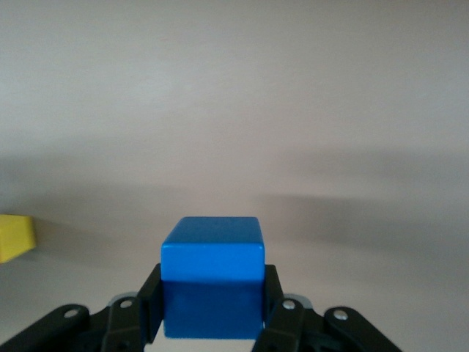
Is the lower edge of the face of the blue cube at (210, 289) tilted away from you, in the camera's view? Yes
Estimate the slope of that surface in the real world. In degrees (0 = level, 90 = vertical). 12°
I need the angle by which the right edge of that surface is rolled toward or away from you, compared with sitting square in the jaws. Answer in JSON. {"direction": "none", "degrees": 0}
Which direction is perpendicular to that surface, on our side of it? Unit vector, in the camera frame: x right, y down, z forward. (0.00, 0.09, -1.00)
